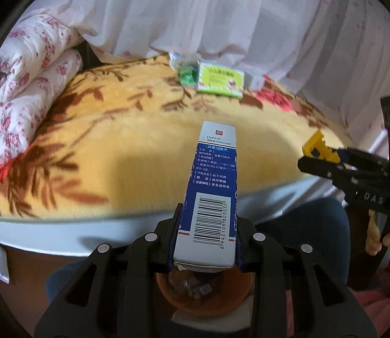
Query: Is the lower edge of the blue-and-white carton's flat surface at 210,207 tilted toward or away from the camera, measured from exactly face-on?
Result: toward the camera
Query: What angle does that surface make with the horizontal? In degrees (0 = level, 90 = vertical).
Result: 5 degrees
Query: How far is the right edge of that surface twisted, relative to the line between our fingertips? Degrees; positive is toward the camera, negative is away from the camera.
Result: -6
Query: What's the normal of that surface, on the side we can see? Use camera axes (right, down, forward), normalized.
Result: [0.07, -0.63, -0.78]
